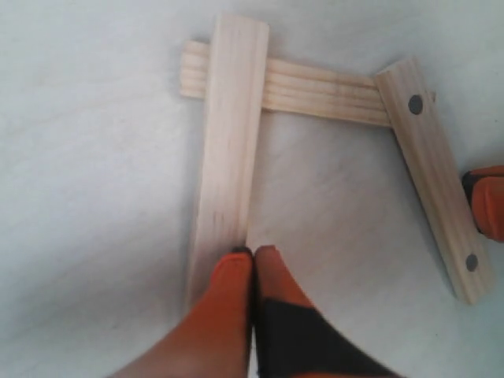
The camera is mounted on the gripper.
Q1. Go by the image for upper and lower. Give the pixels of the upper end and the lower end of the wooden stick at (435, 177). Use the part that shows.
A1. (395, 63) and (480, 302)

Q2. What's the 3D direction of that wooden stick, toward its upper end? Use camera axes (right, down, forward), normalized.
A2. (-0.39, -0.90, -0.20)

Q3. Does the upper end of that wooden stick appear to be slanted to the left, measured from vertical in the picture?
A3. yep

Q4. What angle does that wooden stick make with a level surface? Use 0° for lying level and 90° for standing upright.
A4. 2°

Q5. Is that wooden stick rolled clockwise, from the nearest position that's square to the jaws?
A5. nope

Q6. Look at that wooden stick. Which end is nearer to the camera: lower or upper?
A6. upper

